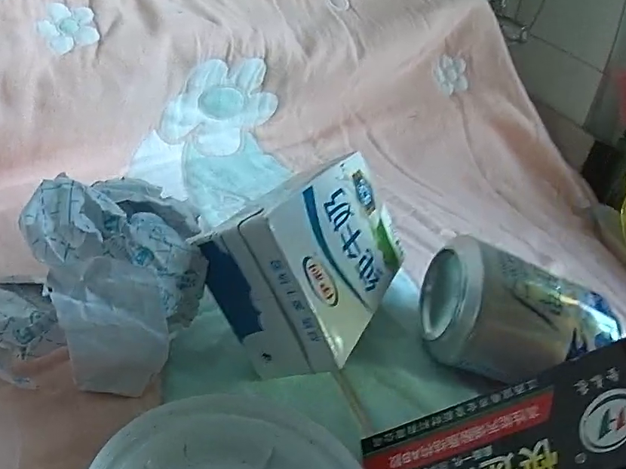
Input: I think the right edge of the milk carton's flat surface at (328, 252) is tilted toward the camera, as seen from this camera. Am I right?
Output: No
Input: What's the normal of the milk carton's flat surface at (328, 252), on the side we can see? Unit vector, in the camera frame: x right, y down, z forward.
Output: [0.81, -0.30, -0.50]
